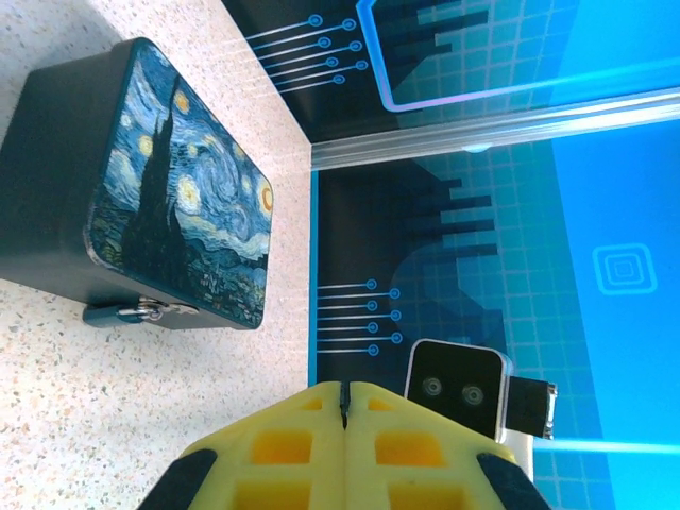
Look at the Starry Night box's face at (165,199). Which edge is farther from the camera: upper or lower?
the upper edge
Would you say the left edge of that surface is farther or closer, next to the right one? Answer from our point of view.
closer
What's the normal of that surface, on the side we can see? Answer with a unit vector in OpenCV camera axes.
x=0.96, y=-0.08, z=-0.26
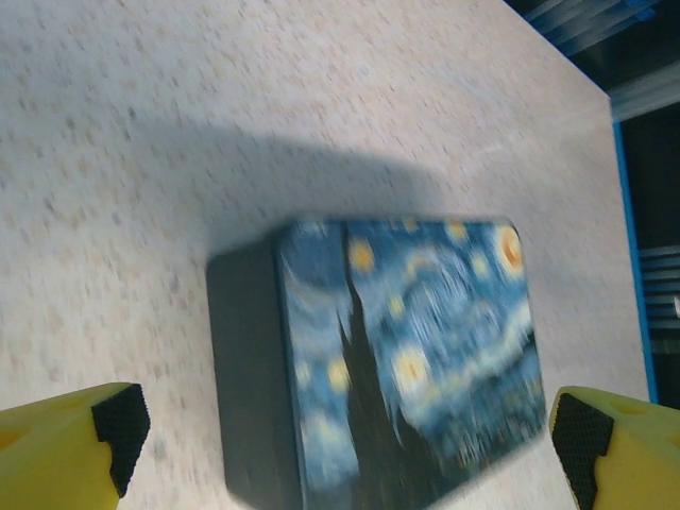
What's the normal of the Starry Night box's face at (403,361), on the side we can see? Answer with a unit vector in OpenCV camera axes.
x=0.61, y=-0.14, z=-0.78
